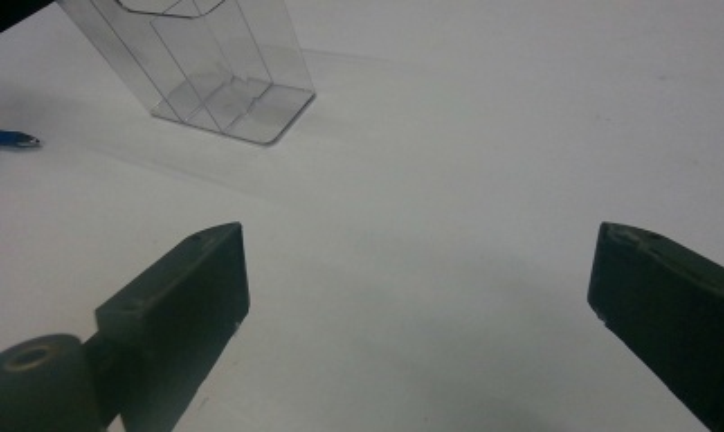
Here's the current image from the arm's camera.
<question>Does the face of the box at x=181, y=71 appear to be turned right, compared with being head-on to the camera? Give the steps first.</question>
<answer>Normal (right, down, forward): x=-0.45, y=0.79, z=-0.42
Result: No</answer>
